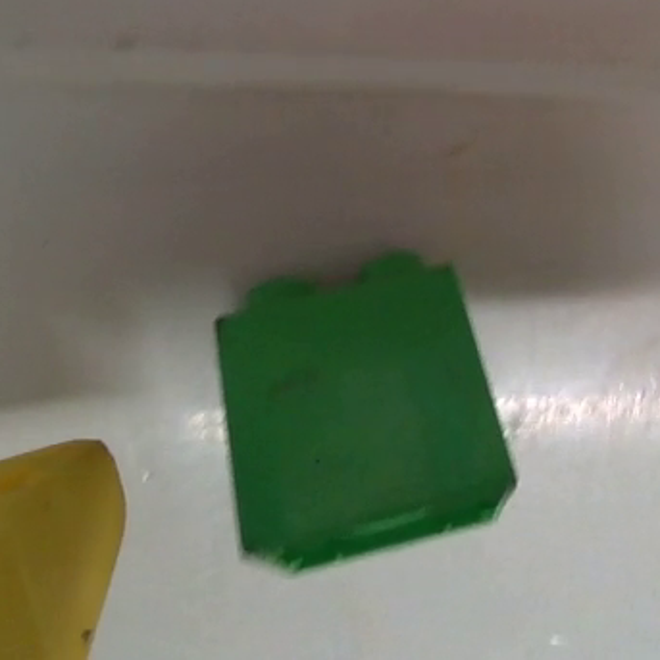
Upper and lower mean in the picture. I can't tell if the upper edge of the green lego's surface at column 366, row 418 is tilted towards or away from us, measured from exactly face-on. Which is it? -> Away.
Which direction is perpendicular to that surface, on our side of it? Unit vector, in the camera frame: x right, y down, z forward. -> x=-0.14, y=-0.32, z=-0.94
